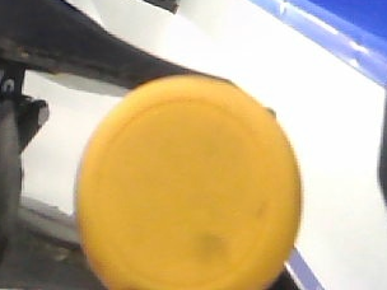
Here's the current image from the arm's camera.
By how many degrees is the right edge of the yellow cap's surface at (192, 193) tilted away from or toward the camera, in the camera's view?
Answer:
Toward by 3 degrees
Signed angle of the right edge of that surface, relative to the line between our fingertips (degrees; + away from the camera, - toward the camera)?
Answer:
-2
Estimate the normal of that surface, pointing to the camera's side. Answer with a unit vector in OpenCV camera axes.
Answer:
(-0.05, -0.10, -0.99)
